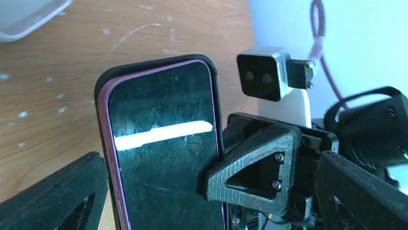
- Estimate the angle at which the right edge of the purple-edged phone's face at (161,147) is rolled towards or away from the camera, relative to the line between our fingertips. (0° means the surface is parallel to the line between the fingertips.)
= Away by 43°.
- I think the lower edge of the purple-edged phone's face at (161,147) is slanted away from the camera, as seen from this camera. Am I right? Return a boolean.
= True
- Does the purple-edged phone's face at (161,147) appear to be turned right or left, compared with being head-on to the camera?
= Right.
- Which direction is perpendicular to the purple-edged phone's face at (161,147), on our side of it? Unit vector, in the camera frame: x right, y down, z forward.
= [0.66, 0.21, -0.72]
